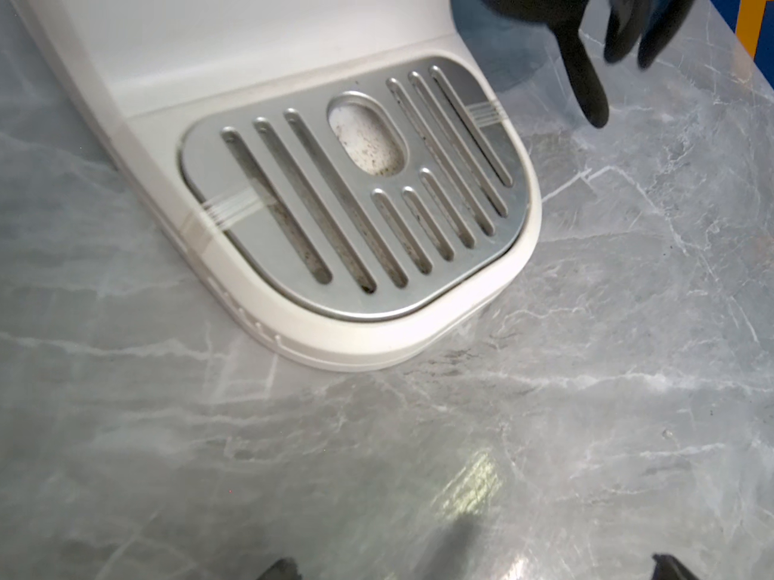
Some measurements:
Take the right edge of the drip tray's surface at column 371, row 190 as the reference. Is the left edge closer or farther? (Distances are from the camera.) closer
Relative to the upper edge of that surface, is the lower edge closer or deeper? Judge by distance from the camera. closer
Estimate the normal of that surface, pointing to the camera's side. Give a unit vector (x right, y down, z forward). [0.17, -0.40, -0.90]
